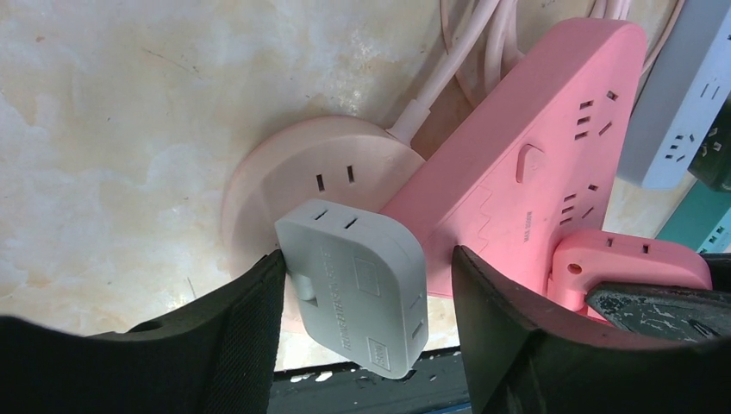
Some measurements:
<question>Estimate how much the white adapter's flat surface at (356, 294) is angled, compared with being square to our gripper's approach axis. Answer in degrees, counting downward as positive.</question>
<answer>-23</answer>
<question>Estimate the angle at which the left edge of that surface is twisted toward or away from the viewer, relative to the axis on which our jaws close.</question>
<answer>31° away from the viewer</answer>
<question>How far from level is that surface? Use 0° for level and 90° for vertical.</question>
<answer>54°</answer>
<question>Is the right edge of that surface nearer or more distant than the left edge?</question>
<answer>nearer</answer>
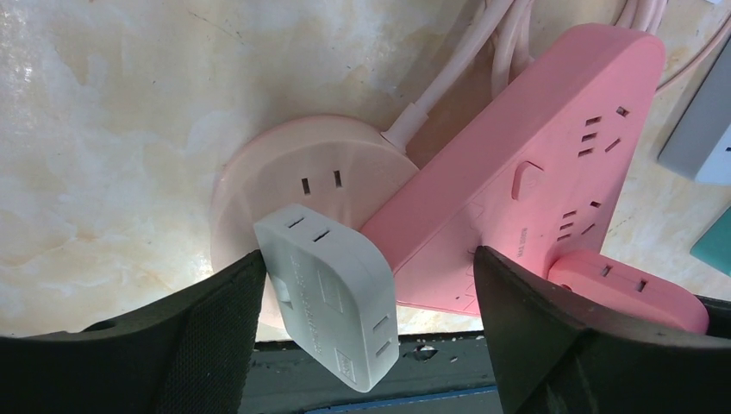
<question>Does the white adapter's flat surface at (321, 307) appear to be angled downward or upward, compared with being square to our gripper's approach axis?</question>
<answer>upward</answer>
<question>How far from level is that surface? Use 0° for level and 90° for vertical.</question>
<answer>58°</answer>
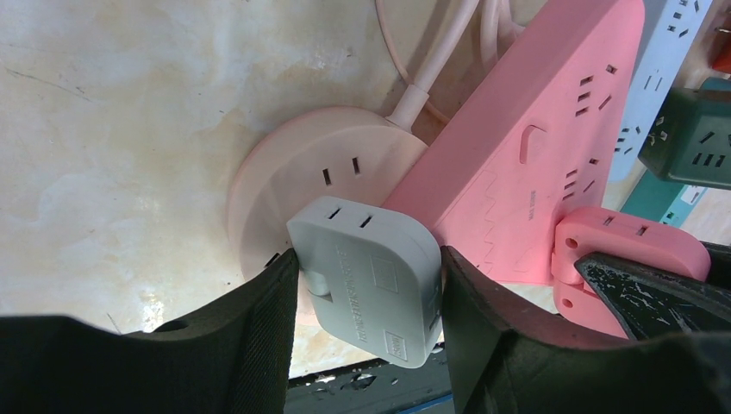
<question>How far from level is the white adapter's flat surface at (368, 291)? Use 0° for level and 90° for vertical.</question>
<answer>55°</answer>
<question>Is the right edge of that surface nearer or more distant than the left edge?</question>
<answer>nearer</answer>
